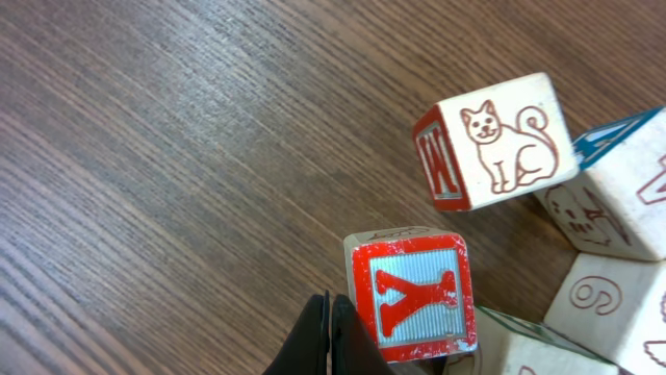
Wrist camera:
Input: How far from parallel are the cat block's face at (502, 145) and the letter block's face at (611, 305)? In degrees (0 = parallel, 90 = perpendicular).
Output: 89 degrees.
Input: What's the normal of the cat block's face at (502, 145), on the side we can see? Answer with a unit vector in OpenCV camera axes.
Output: (0.02, -0.05, -1.00)
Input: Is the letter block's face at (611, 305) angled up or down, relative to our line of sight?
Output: Up.
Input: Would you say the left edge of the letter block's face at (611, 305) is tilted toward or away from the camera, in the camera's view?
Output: Away.
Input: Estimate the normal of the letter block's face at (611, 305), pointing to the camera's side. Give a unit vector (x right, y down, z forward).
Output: (-0.87, -0.50, -0.01)
